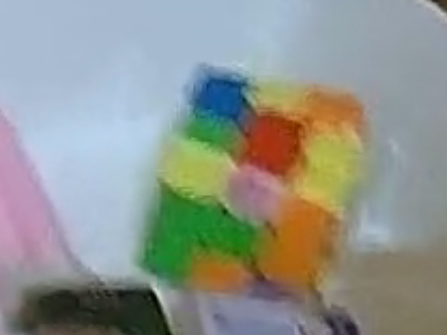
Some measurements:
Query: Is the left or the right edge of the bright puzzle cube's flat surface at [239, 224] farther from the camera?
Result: the left edge
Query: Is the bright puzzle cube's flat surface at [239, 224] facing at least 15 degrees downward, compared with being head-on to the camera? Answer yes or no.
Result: yes
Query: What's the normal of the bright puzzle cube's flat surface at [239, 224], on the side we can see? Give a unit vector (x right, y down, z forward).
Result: (-0.30, 0.51, -0.81)
